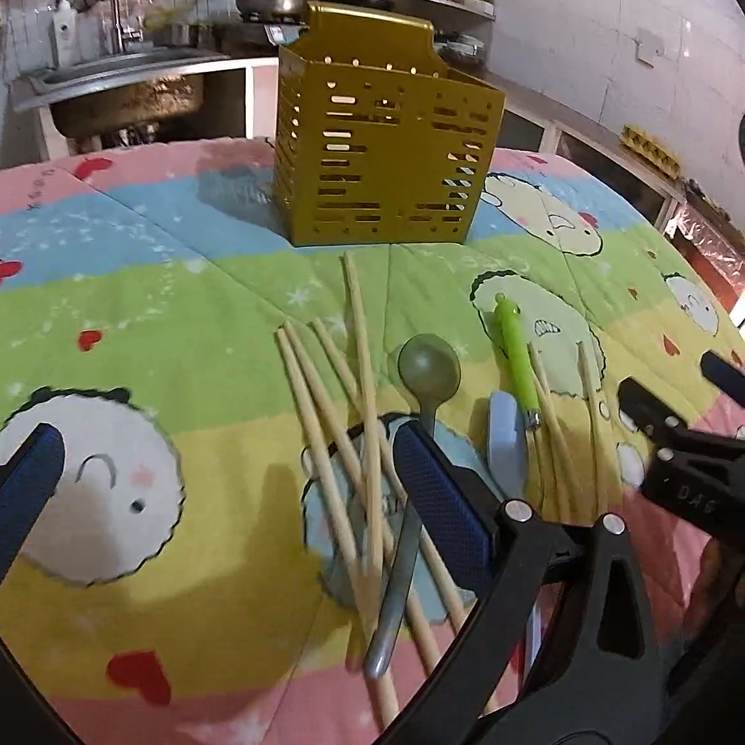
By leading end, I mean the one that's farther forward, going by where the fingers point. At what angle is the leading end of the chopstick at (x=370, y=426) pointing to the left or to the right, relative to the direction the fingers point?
to the right by 9°
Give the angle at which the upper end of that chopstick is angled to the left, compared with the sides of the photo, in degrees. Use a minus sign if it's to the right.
4
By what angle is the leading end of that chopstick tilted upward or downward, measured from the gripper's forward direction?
upward by 30°
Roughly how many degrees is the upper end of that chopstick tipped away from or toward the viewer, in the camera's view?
away from the viewer by 36°
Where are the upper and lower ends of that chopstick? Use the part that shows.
(x=349, y=250) and (x=373, y=601)
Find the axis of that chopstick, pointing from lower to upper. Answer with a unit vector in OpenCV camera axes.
x=-0.10, y=-0.79, z=0.60
